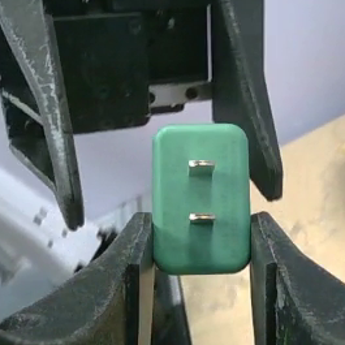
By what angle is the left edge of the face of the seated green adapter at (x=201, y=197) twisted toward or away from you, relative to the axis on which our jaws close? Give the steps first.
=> Normal (right, down, forward): x=-0.03, y=-0.21, z=-0.98
Line between the fingertips: x=1.00, y=0.00, z=-0.07
Result: 3° toward me
